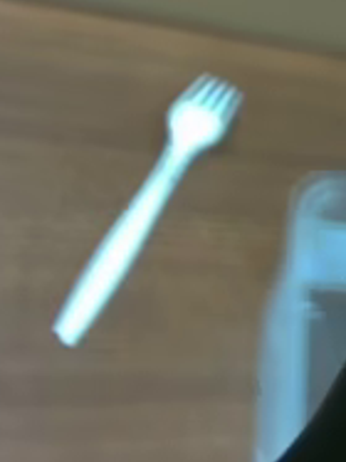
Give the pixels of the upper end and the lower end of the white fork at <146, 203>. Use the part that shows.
<222, 80> and <61, 342>
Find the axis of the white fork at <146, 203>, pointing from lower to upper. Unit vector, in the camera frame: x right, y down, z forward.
x=0.42, y=-0.79, z=0.46
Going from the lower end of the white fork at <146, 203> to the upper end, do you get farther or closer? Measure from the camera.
Farther.
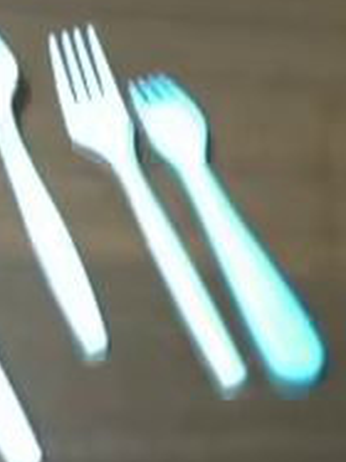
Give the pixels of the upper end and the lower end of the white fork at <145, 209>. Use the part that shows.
<56, 34> and <238, 389>
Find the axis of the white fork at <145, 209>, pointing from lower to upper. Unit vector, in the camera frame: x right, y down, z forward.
x=-0.43, y=-0.79, z=0.44
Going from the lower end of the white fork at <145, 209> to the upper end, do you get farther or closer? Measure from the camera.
Farther.
